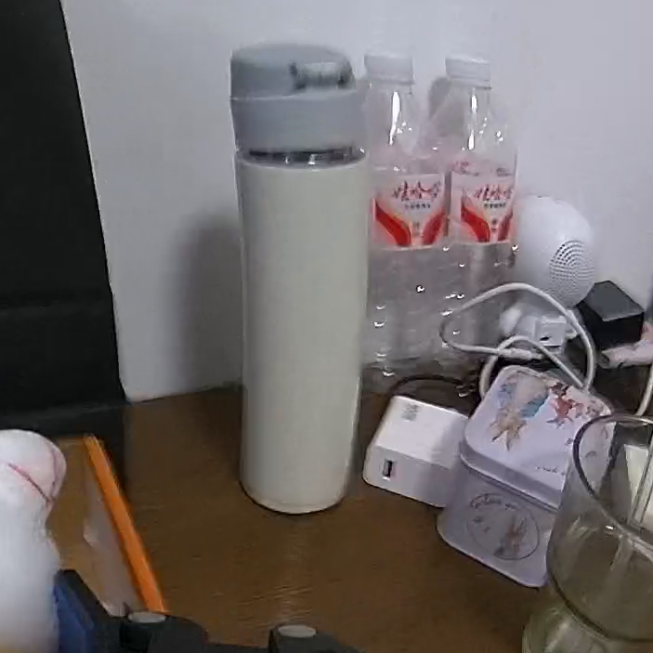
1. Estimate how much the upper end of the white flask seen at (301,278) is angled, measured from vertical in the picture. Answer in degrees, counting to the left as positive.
0
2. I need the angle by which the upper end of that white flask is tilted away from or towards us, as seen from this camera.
towards us by 25 deg
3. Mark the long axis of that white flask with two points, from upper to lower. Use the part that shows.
(285,44) and (289,514)
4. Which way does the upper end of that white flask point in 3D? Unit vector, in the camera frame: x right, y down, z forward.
(0.05, -0.90, -0.43)
